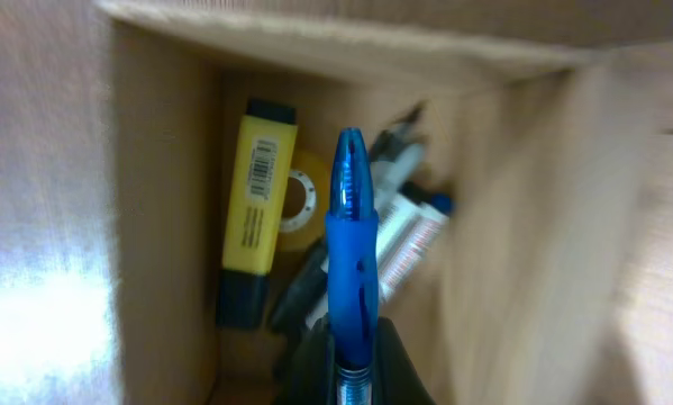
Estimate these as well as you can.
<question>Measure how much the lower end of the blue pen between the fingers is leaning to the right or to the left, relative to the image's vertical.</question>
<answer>To the right by 1 deg.</answer>
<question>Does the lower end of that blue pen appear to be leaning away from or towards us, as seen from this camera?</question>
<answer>Away from us.</answer>
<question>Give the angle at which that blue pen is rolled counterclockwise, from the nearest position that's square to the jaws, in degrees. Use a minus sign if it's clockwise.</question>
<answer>1</answer>
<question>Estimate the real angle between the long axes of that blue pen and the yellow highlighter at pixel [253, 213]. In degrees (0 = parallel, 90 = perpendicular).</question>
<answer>15 deg.</answer>
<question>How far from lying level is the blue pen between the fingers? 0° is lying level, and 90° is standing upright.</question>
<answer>2 deg.</answer>
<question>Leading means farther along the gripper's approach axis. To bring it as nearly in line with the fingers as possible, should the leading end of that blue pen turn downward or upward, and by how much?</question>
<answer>Turn it downward by 75 deg.</answer>
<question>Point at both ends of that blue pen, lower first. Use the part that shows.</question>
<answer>[355, 403] and [351, 128]</answer>
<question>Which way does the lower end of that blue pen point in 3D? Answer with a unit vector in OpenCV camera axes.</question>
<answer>[0.02, 0.98, 0.17]</answer>
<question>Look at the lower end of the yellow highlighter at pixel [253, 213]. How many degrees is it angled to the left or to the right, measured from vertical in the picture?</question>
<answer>To the left by 10 deg.</answer>
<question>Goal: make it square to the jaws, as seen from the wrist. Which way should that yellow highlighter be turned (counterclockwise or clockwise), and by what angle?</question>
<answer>Turn it counterclockwise by 14 deg.</answer>
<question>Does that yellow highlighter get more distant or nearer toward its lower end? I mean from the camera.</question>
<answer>More distant.</answer>
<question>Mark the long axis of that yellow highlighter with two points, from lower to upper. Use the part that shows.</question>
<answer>[233, 328] and [274, 103]</answer>
